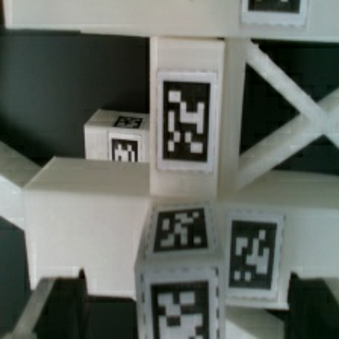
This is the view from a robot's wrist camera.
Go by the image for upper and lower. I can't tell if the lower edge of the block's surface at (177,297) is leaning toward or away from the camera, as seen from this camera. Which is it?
Away

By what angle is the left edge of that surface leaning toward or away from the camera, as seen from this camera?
Away by 2°

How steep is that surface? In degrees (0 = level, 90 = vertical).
2°

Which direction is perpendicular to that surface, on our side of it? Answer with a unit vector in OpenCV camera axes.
[-0.06, 0.30, -0.95]

